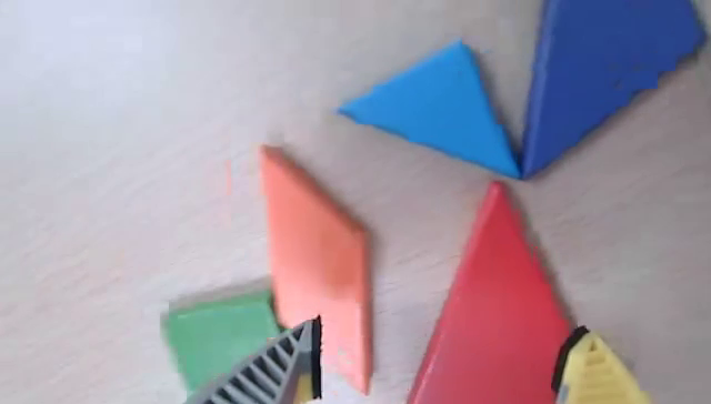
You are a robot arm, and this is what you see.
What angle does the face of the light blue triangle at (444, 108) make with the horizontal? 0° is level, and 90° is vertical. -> 3°.
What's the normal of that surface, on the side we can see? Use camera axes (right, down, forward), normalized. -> [-0.13, 0.22, -0.97]
